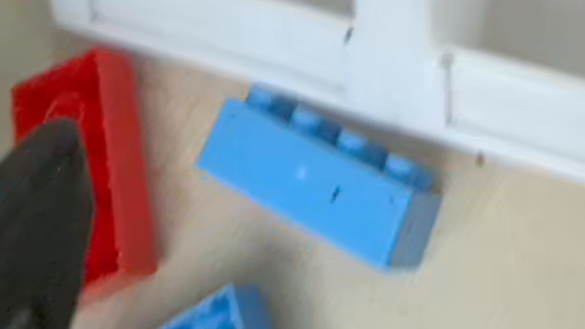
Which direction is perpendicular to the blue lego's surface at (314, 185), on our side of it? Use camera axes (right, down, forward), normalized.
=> (-0.41, -0.06, -0.91)
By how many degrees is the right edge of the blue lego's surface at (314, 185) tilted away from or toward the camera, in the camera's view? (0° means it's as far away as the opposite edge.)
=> Toward by 23°
